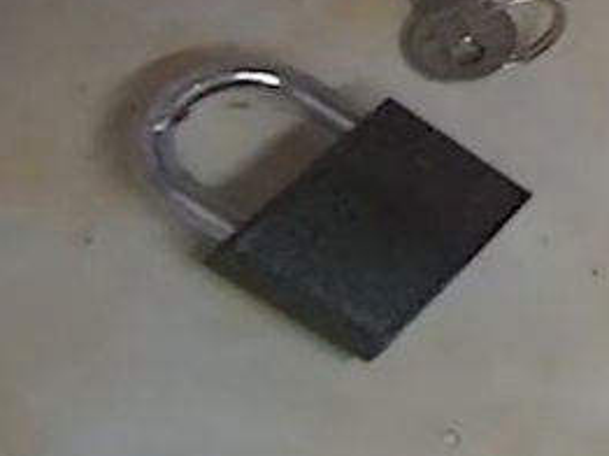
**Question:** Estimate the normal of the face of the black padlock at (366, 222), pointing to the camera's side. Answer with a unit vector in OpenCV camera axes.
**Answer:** (0.27, -0.33, -0.90)

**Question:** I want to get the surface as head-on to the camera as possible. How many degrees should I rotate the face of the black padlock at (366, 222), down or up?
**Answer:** Turn it down by 20 deg.

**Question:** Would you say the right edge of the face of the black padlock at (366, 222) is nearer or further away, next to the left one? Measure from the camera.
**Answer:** Further away.

